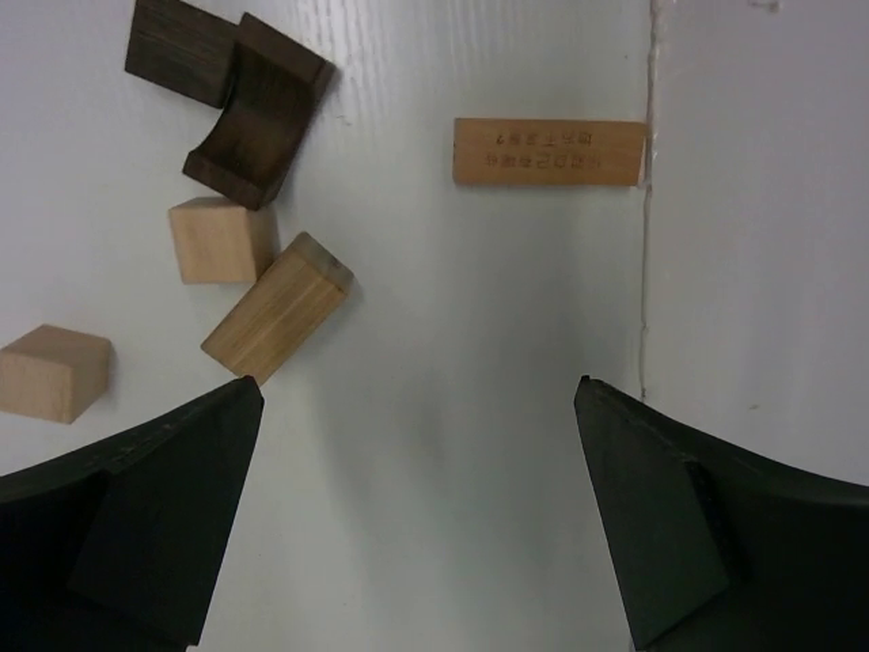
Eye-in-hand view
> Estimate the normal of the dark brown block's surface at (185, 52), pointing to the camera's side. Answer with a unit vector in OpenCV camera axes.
[0.04, 0.43, -0.90]
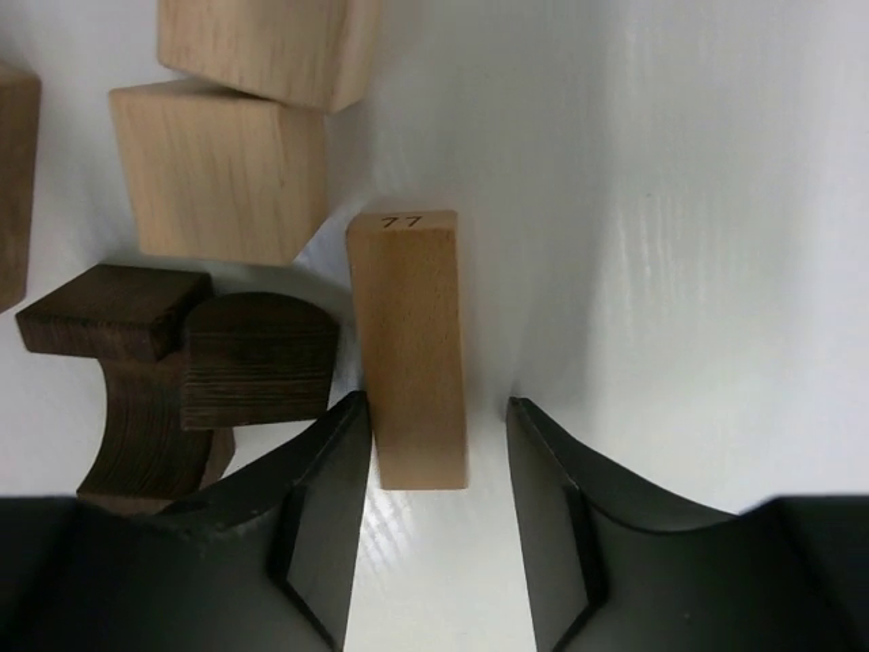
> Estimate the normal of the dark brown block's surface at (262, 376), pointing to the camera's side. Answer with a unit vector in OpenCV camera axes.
[0.25, 0.36, -0.90]
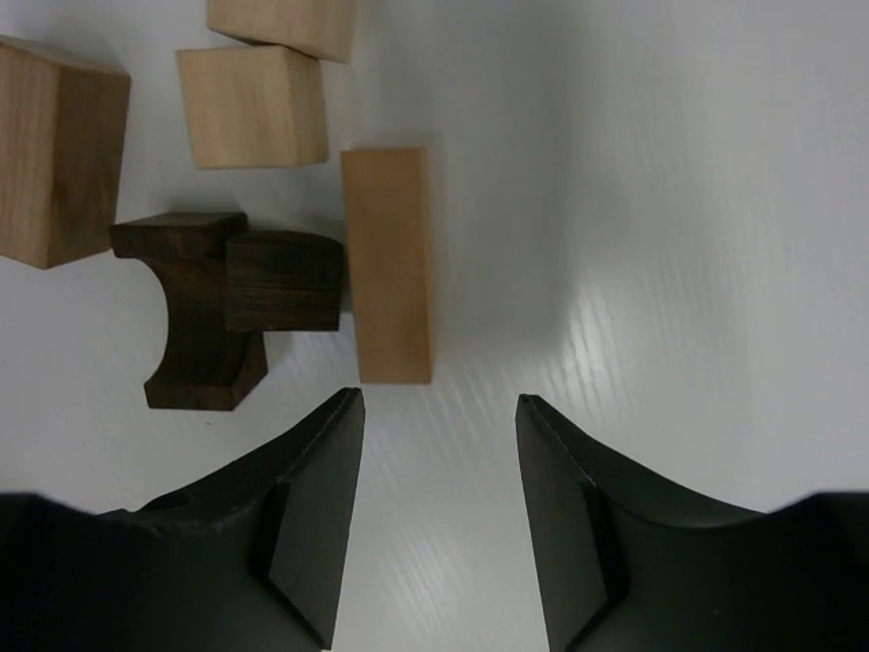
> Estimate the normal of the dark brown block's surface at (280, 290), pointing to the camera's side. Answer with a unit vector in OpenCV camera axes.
[0.22, 0.26, -0.94]
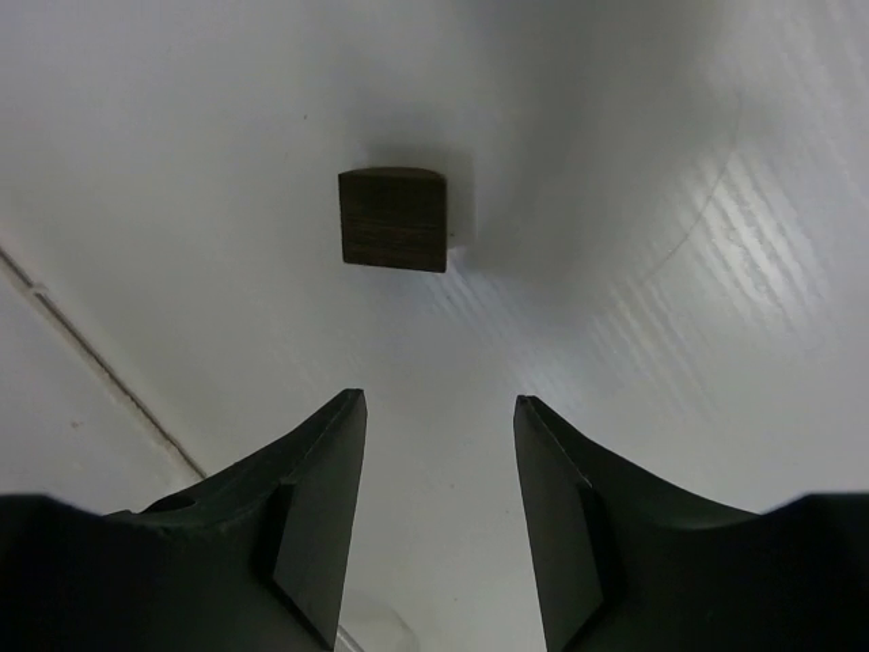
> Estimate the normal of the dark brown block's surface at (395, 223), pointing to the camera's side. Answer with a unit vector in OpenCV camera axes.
[-0.27, 0.42, -0.86]
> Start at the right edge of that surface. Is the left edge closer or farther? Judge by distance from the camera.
Farther
